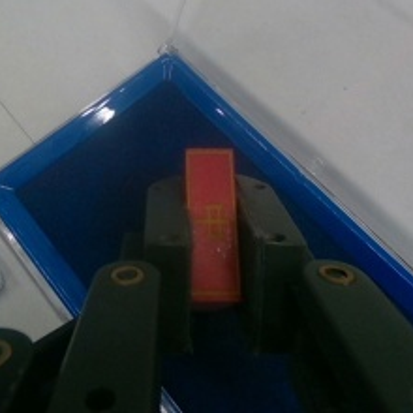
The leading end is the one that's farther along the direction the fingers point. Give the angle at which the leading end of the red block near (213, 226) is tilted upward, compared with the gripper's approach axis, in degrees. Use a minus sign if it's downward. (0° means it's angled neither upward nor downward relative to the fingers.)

53

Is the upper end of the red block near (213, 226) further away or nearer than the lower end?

further away

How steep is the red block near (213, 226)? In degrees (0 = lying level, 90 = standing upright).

2°

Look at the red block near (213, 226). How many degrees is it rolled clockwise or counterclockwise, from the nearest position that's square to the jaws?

CCW by 4°

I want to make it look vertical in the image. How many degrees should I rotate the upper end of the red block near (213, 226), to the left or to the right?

turn it right by 5°

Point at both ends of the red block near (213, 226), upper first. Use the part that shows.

(206, 148) and (220, 306)

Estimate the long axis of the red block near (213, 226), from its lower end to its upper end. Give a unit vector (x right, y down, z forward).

[-0.08, -0.96, 0.28]

